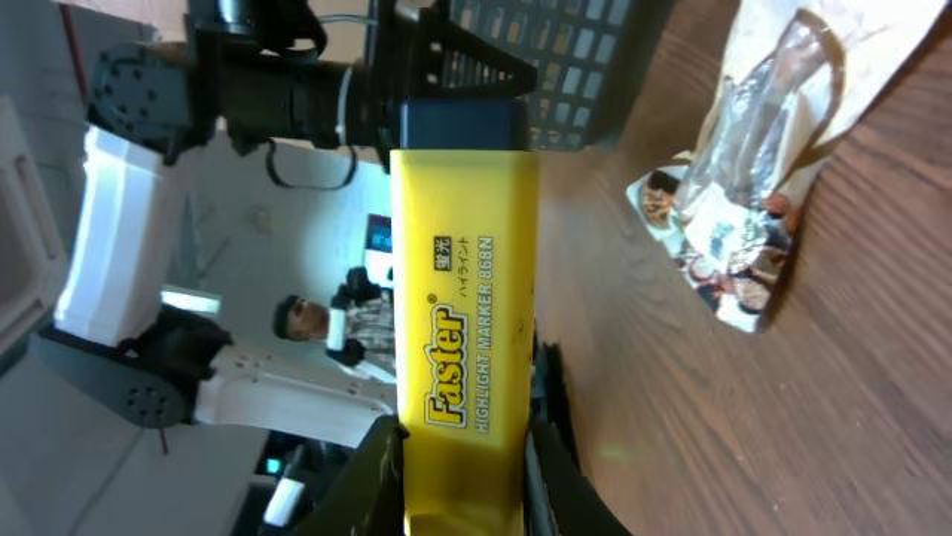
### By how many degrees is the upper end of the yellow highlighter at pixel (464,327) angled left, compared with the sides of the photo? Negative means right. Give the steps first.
Ends: upper (464,138); lower (465,535)
Result: 0

